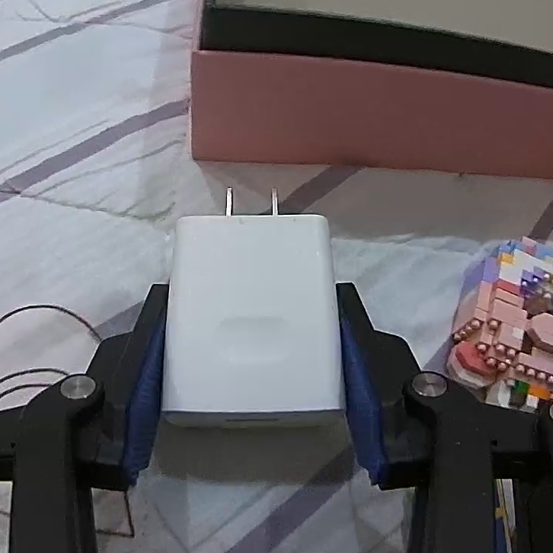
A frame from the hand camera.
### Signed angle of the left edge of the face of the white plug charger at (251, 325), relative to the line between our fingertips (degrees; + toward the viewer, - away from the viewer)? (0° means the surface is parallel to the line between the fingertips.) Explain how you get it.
Normal (right, down, forward): x=0.06, y=-0.41, z=-0.91
Line between the fingertips: x=1.00, y=0.00, z=0.08
Result: -1

